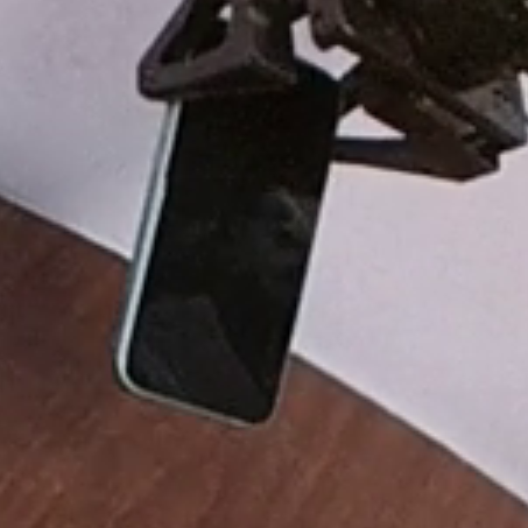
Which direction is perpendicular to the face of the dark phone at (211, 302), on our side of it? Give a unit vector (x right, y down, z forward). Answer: [0.45, -0.24, -0.86]
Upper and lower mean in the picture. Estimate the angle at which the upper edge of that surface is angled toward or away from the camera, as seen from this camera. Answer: 14 degrees away from the camera
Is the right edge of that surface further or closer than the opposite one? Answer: Further
